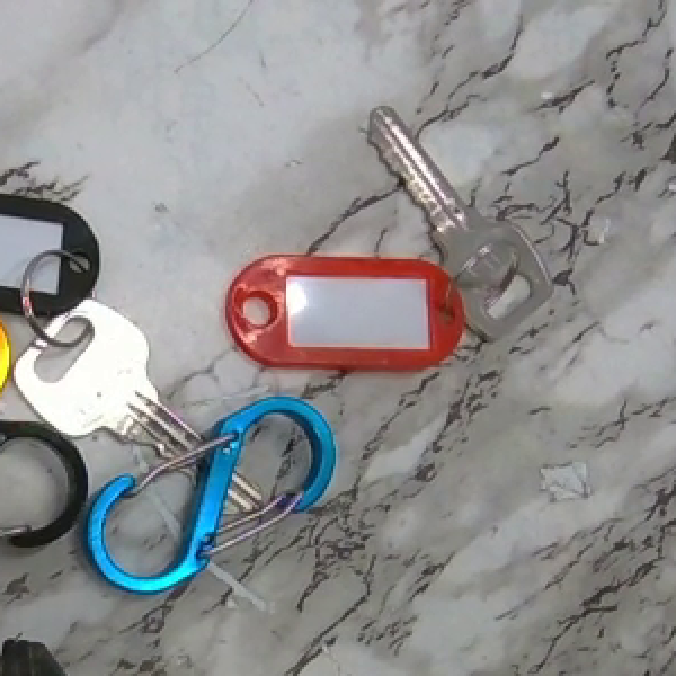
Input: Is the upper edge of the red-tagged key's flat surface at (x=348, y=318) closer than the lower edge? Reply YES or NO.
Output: NO
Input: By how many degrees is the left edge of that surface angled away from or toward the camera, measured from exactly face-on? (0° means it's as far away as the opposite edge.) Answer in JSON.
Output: {"direction": "toward", "degrees": 29}
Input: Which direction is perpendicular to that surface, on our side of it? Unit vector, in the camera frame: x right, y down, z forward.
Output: [0.45, -0.27, -0.85]
